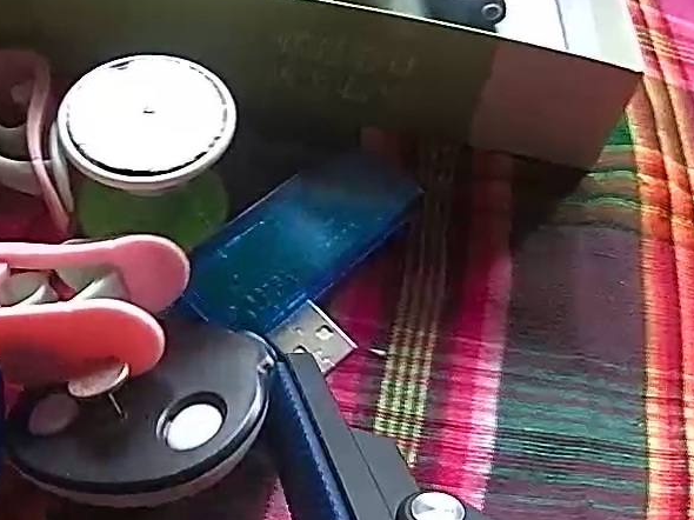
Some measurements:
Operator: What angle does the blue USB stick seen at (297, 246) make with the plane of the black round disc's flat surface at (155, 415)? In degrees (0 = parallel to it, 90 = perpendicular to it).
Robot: 3°
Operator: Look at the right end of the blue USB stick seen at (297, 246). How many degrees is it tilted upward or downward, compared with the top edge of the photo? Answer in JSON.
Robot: {"direction": "up", "degrees": 34}
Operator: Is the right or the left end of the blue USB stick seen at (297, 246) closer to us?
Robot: left
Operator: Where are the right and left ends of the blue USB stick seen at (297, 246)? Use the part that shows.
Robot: (407, 169) and (185, 321)
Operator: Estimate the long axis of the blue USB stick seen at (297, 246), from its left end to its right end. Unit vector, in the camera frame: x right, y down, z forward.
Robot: x=0.74, y=-0.53, z=0.42
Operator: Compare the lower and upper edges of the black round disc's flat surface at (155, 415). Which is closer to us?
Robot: lower
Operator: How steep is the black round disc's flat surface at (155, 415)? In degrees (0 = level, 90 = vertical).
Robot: 13°
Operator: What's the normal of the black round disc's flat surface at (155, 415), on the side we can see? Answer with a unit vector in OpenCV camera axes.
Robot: x=0.00, y=-0.68, z=-0.73
